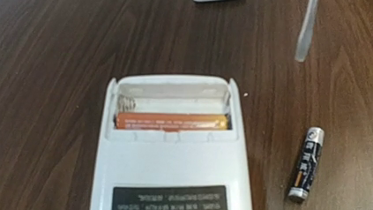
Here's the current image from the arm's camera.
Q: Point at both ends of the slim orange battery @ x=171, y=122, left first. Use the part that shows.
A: x=116, y=121 and x=227, y=122
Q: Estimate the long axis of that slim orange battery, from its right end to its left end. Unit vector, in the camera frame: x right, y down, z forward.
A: x=-1.00, y=-0.01, z=-0.05
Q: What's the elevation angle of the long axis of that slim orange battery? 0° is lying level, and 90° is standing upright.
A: 17 degrees.
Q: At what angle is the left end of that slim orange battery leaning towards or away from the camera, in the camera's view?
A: 0 degrees.
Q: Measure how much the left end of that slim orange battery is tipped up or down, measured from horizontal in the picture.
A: Up by 1 degree.
